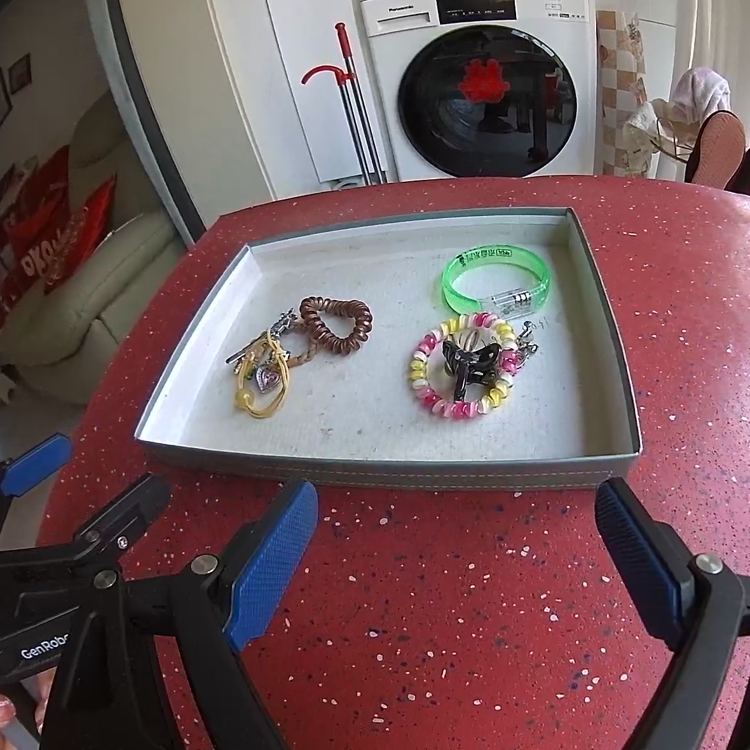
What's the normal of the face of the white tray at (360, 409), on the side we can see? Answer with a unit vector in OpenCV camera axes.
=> [-0.28, -0.60, -0.75]
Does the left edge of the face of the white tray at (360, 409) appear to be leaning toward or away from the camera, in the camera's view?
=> Away
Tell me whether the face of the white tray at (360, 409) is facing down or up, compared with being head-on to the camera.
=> Up
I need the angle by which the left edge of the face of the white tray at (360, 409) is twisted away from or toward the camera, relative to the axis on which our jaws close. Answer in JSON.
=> {"direction": "away", "degrees": 7}
